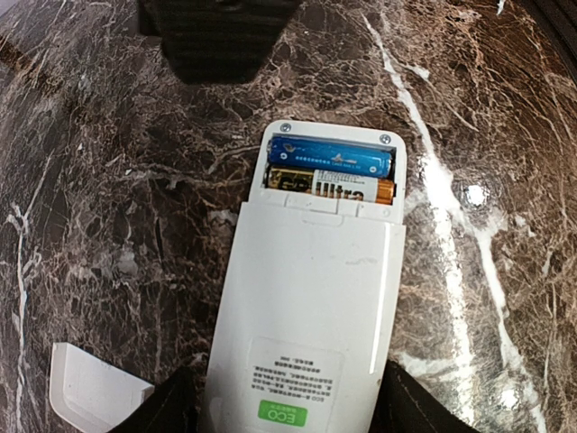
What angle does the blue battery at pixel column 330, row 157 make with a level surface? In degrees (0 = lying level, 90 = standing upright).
1°
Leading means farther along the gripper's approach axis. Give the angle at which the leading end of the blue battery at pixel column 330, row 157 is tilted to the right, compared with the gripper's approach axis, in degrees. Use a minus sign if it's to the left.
-75
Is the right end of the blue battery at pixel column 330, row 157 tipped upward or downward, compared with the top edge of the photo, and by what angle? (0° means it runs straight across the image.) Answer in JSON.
{"direction": "down", "degrees": 9}
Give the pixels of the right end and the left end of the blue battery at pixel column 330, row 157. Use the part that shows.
column 391, row 167 and column 269, row 148
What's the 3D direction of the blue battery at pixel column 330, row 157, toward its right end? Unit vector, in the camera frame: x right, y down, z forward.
[0.97, 0.18, -0.18]
